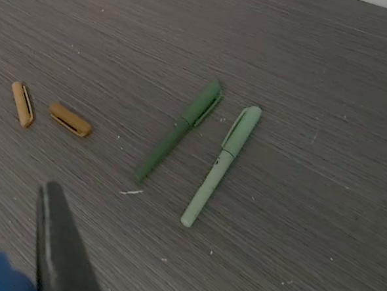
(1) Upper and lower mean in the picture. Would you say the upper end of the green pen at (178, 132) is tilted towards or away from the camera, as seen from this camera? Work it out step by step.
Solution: Ends: upper (221, 84); lower (135, 180)
Axis, lower to upper (right, down, forward): [0.66, -0.69, 0.28]
Result: Away from the camera
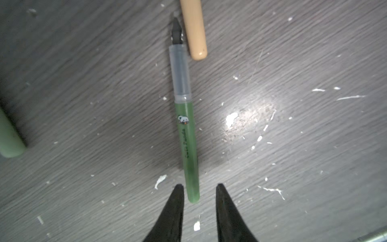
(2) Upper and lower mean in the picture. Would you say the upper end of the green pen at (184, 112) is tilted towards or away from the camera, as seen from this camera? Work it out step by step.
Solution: Ends: upper (174, 17); lower (194, 202)
Axis, lower to upper (right, down, forward): [-0.10, -0.95, -0.29]
Result: Towards the camera
